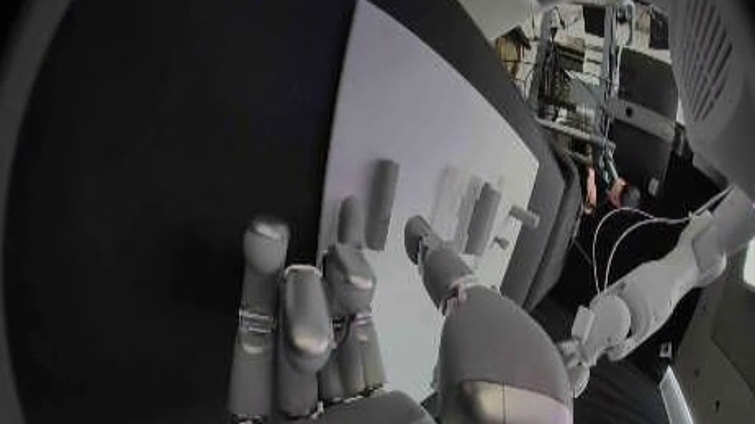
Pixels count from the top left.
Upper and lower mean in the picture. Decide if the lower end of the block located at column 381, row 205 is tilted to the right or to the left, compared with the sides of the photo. Left.
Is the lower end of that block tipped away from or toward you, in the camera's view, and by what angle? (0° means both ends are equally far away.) Away by 6 degrees.
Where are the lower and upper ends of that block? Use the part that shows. column 373, row 249 and column 388, row 159
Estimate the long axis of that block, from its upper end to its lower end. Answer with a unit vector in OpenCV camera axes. x=-0.20, y=0.97, z=0.13
